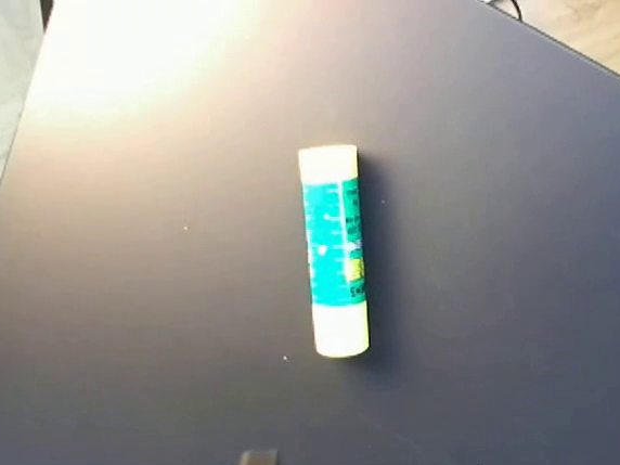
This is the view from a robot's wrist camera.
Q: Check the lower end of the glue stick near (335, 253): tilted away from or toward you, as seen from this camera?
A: away from me
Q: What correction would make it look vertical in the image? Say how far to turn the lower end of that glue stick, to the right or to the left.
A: turn it 4° to the left
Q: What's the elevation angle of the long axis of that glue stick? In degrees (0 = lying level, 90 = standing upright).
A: 2°
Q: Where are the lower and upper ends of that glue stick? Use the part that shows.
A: (343, 356) and (326, 145)
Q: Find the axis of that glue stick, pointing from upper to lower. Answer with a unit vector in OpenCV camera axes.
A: (0.08, 0.98, 0.17)
